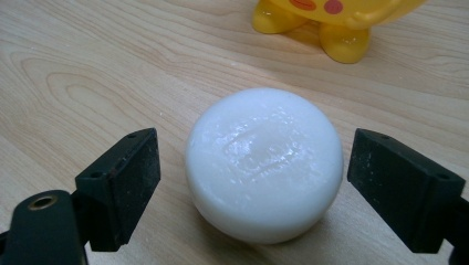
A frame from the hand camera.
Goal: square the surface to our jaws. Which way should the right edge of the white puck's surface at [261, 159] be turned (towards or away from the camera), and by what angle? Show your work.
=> Normal (right, down, forward): x=-0.03, y=-0.47, z=-0.88
Line between the fingertips: x=1.00, y=0.01, z=0.01
Result: turn it away from the camera by 3°
